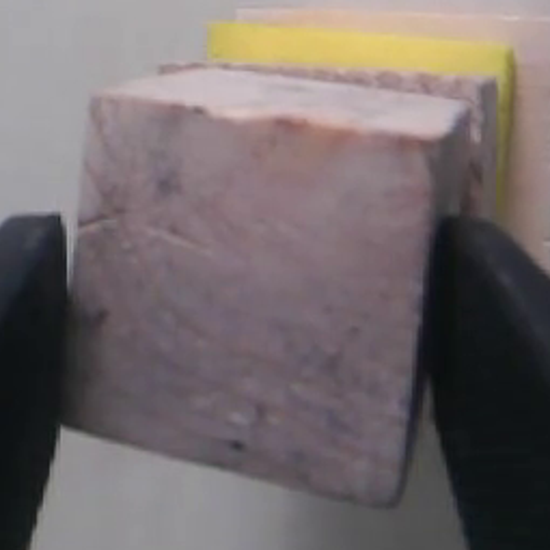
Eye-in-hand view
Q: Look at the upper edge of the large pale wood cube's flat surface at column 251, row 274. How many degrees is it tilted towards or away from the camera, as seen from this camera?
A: 16 degrees towards
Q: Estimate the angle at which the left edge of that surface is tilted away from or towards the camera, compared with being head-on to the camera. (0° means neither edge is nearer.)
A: 11 degrees away
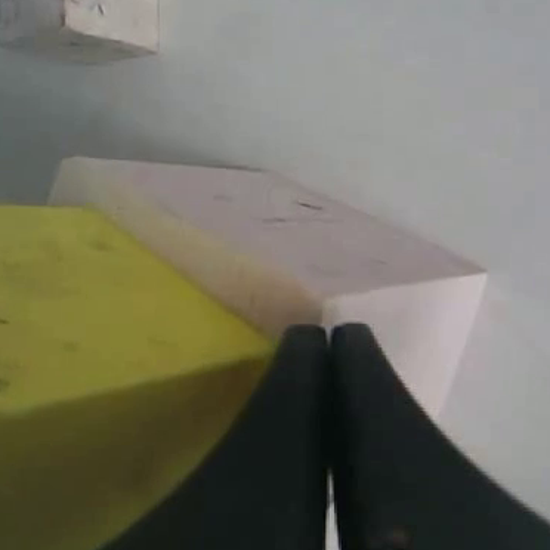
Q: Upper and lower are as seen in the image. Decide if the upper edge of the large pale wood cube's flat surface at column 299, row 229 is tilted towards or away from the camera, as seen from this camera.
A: away
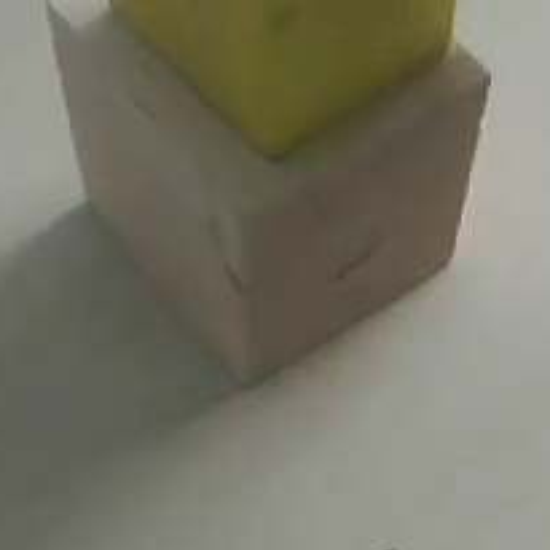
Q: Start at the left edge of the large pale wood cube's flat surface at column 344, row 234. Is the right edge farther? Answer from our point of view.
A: yes
